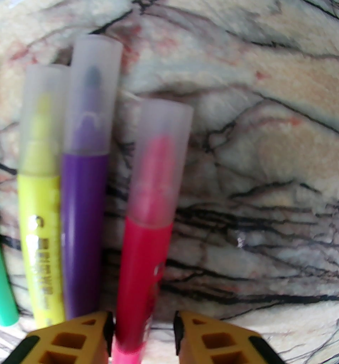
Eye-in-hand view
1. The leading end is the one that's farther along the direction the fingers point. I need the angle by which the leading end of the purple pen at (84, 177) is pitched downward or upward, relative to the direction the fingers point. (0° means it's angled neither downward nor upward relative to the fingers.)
75° up.
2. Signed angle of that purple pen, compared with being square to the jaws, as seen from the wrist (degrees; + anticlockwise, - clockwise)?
-6
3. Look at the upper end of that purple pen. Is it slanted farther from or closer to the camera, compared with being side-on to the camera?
Closer.
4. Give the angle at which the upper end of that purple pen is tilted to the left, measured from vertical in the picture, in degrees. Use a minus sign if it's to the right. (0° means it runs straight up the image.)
-3
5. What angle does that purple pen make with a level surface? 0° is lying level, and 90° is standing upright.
3°.
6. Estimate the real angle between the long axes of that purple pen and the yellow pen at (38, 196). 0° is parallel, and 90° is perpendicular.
2°.
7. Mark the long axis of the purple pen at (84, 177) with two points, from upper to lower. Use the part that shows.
(99, 35) and (85, 320)
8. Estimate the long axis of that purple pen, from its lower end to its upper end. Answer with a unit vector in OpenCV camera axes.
(0.12, -0.97, -0.19)
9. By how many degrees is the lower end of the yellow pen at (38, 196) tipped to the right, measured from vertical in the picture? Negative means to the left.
0
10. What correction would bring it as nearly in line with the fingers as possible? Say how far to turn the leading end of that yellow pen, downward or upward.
Turn it 73° down.
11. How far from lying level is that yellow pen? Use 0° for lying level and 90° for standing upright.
5°.
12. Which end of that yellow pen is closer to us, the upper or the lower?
Upper.
